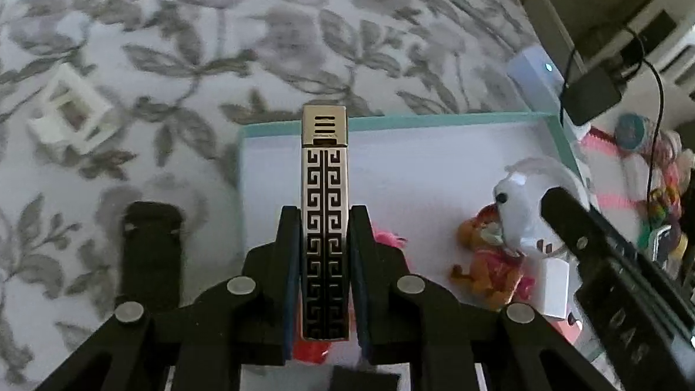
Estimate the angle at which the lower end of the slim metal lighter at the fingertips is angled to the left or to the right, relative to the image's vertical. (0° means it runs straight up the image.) 1° left.
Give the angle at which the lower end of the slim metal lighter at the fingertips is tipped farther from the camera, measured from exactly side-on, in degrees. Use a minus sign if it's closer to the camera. -6
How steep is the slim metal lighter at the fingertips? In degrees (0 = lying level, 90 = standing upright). 7°.
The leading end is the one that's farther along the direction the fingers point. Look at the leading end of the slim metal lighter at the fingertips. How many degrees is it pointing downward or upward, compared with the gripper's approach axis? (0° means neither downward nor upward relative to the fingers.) 53° up.
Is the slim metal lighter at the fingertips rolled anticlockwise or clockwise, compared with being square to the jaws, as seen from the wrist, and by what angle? 1° clockwise.
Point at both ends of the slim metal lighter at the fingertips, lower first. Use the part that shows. (323,342) and (326,105)
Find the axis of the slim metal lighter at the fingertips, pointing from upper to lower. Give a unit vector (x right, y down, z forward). x=0.01, y=0.98, z=-0.18
